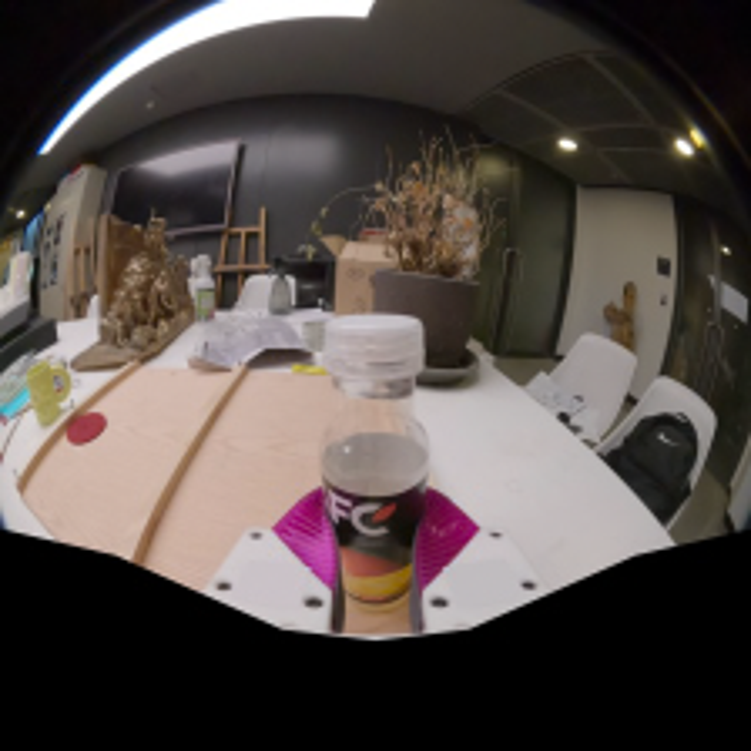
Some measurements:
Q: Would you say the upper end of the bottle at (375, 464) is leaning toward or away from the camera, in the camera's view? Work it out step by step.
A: Ends: upper (374, 315); lower (378, 609)
Axis, lower to upper (right, down, forward): x=-0.01, y=-0.98, z=-0.19
Result: Toward
